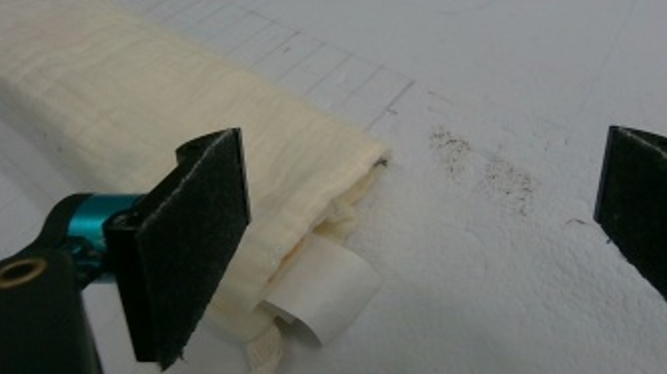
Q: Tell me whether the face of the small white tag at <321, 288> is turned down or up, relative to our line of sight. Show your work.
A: Normal (right, down, forward): [-0.06, -0.57, -0.82]
Result: Up.
